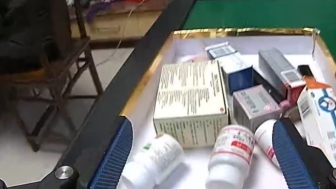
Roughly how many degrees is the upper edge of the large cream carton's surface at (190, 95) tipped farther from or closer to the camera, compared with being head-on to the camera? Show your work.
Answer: Normal (right, down, forward): x=-0.16, y=-0.80, z=-0.58
Result: 53 deg farther from the camera
